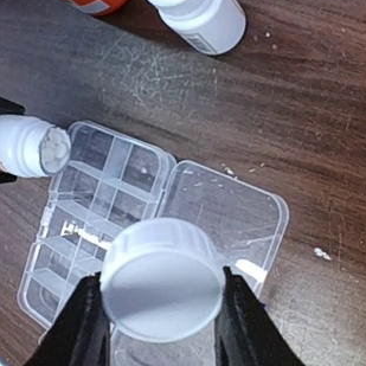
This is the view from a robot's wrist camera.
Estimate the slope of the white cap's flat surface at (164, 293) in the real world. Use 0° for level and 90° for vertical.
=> 35 degrees
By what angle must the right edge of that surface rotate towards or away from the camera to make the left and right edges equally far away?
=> turn it 2 degrees towards the camera
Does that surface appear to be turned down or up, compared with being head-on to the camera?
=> down
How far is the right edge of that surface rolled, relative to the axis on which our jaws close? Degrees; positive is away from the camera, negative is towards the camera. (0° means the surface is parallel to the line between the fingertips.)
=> 1
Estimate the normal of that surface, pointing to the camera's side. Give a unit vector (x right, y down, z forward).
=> [0.08, 0.33, -0.94]
